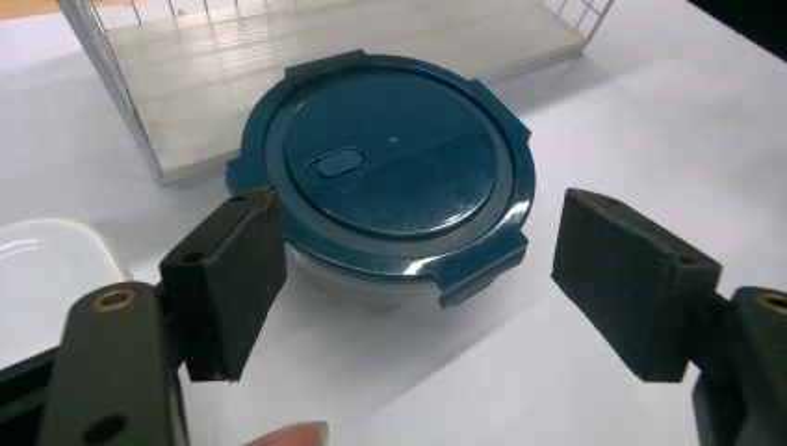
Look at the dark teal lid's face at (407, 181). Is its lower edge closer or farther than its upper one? Closer
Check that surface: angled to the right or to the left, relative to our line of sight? Right
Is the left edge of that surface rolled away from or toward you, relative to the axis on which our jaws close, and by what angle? Toward by 9°
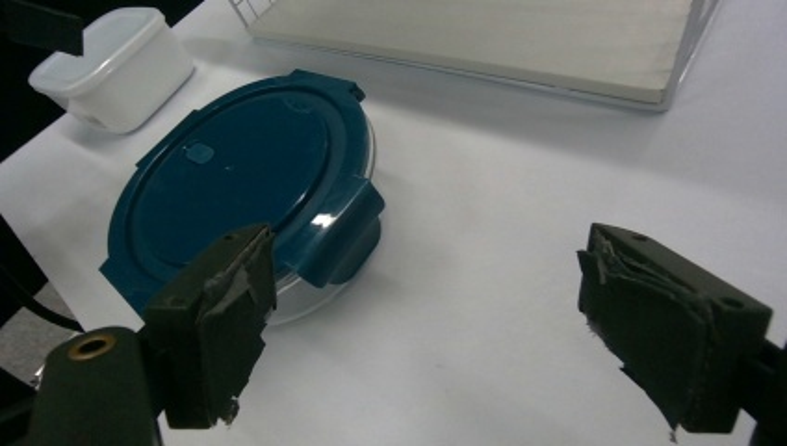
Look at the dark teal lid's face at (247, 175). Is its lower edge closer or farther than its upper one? Closer
